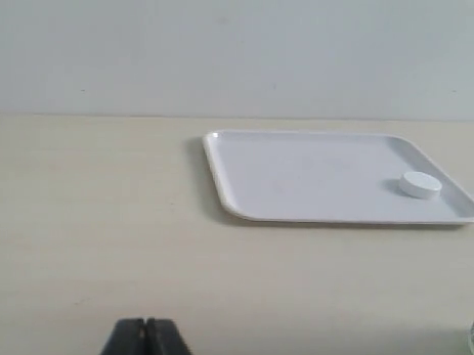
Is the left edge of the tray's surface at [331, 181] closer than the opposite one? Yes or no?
yes
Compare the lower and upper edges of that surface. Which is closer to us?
lower
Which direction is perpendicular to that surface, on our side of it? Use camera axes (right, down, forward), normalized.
[0.14, -0.86, -0.48]
